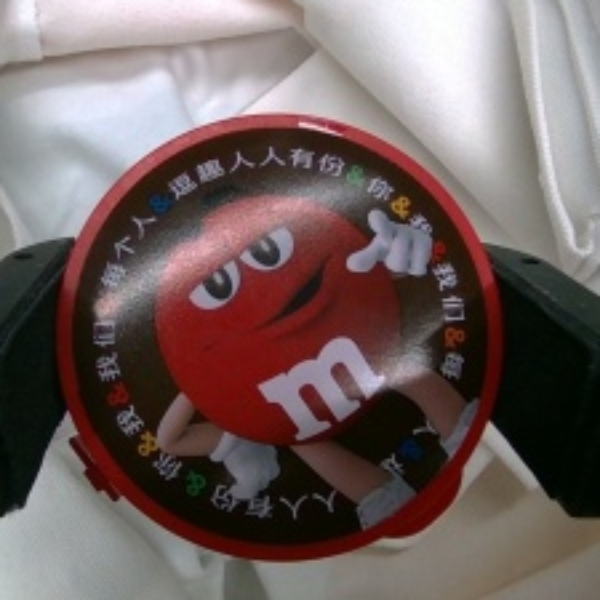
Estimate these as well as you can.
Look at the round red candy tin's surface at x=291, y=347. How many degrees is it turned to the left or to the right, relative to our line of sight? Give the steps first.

Normal (right, down, forward): [0.13, -0.06, -0.99]
Result: to the right by 7 deg

